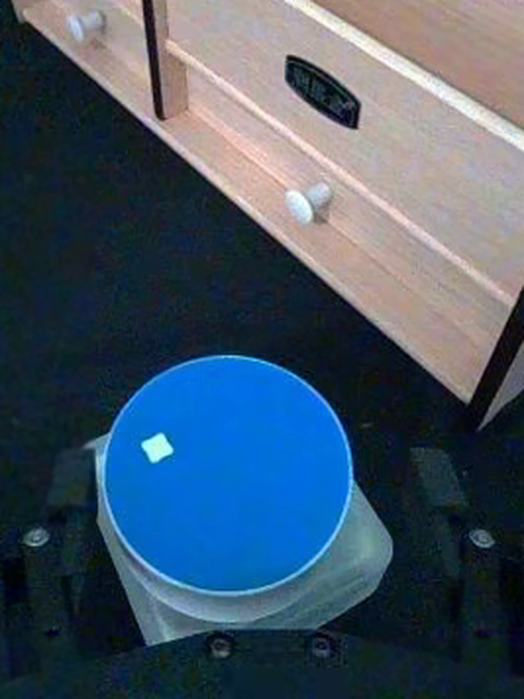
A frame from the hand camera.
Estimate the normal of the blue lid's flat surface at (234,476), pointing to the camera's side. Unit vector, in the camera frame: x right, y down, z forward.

[0.03, -0.51, -0.86]

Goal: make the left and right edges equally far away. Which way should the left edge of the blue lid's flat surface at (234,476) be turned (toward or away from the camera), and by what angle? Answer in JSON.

{"turn": "none", "degrees": 0}

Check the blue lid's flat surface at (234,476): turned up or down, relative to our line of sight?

up

